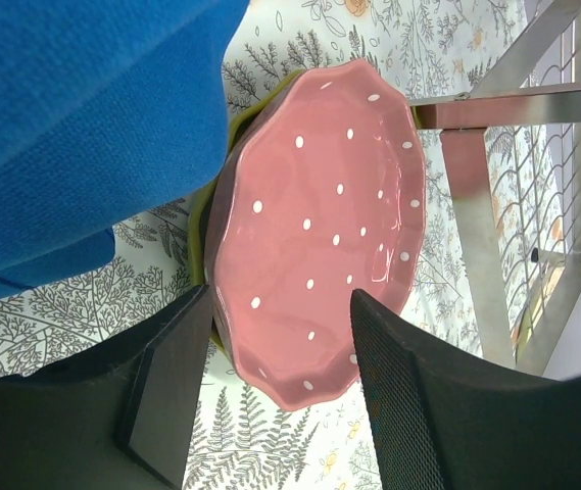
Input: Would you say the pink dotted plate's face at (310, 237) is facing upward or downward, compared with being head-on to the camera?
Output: down
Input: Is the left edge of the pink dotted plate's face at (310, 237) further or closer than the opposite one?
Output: closer
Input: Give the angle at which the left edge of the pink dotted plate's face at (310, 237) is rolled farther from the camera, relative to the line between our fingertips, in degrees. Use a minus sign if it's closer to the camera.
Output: -45
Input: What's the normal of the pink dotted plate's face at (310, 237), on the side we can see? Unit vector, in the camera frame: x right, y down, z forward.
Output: [0.72, 0.20, -0.67]
